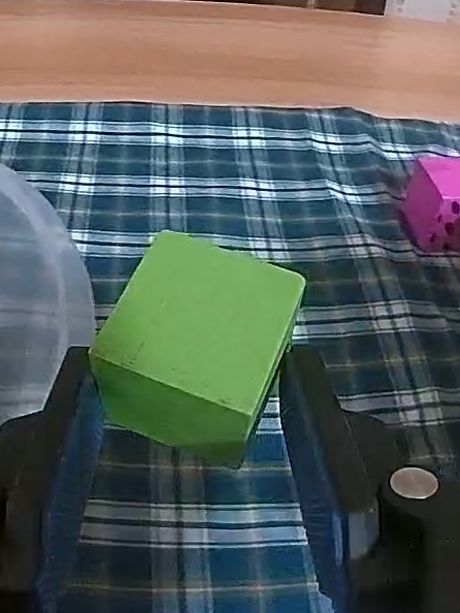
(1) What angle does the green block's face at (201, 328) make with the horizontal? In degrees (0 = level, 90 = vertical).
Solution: 18°
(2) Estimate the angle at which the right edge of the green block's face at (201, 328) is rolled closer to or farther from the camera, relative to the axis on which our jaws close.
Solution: 0°
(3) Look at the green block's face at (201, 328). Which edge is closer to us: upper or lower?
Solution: lower
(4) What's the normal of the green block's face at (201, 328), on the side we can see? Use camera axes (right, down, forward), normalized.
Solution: x=0.06, y=-0.43, z=-0.90
